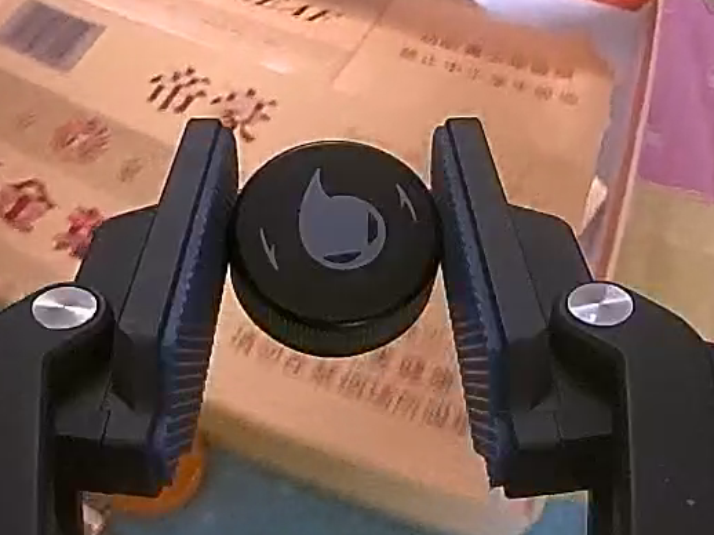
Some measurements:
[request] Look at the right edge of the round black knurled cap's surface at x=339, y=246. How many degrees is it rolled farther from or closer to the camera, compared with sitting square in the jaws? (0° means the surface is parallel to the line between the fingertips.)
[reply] 1° farther
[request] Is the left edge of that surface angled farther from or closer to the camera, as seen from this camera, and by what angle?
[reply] 1° closer
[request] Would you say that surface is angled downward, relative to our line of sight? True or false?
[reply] false
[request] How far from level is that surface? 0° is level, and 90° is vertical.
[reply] 21°
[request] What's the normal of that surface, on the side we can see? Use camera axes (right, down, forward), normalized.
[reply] x=0.03, y=-0.21, z=-0.98
